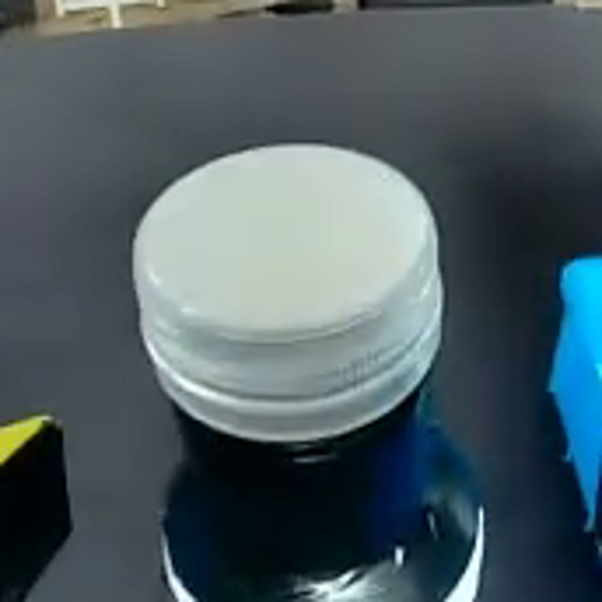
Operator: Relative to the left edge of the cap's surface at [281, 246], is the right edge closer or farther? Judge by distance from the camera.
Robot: Closer
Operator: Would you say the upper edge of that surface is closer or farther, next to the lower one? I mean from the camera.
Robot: Farther
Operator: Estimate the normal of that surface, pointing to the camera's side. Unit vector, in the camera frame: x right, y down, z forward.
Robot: [-0.09, -0.66, -0.74]
